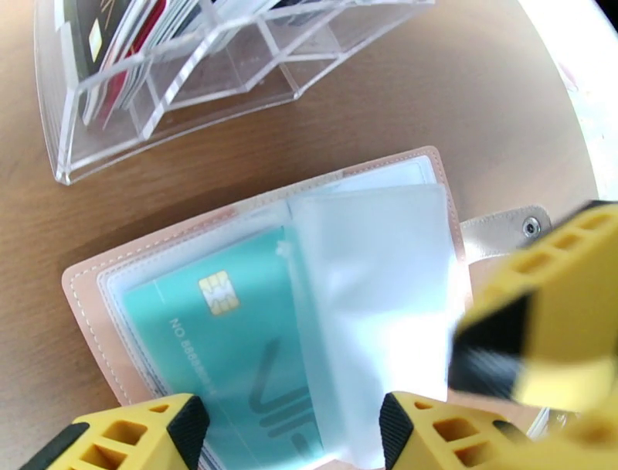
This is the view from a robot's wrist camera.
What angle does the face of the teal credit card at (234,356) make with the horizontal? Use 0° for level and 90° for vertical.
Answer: 5 degrees
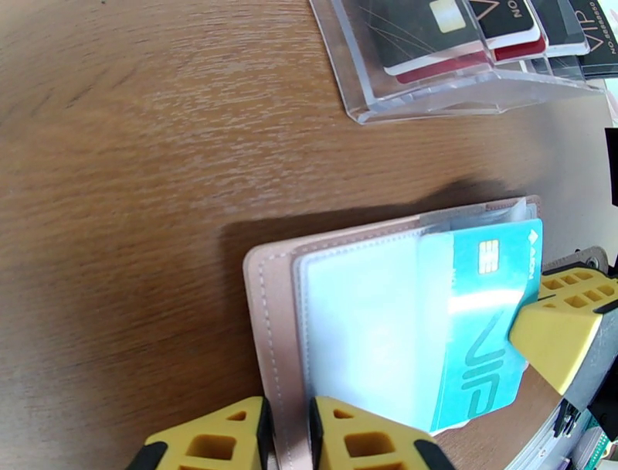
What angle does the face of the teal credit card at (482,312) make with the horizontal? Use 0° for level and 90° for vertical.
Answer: 21 degrees
